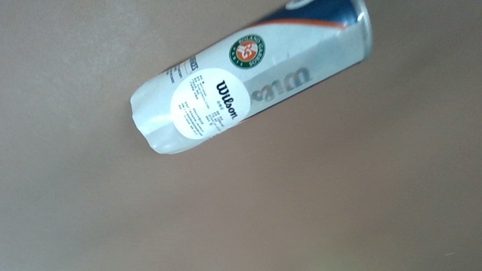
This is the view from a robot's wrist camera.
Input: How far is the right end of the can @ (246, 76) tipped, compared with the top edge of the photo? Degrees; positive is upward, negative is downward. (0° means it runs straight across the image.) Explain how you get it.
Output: Ends: right (367, 11); left (140, 133)
Result: 28
